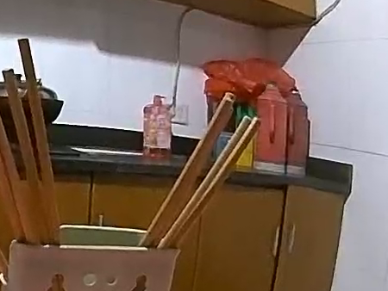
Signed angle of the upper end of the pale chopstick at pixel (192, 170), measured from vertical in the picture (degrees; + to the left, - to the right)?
-29
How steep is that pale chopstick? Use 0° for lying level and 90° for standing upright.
66°
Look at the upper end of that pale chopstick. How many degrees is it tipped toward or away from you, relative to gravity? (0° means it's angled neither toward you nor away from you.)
1° away
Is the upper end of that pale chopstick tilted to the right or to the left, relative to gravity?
Right
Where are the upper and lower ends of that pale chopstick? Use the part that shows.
(232, 95) and (149, 245)
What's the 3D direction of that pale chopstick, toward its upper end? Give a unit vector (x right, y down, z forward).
x=0.51, y=-0.86, z=0.02
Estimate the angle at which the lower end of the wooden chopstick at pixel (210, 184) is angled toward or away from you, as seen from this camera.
3° toward
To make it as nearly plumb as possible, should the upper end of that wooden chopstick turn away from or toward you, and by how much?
Turn it 7° toward me
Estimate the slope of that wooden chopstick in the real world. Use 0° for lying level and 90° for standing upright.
60°
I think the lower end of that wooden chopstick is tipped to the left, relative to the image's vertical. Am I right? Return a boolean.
True
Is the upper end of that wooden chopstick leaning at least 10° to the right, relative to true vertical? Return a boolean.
True
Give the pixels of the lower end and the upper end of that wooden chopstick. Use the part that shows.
(162, 251) and (256, 117)
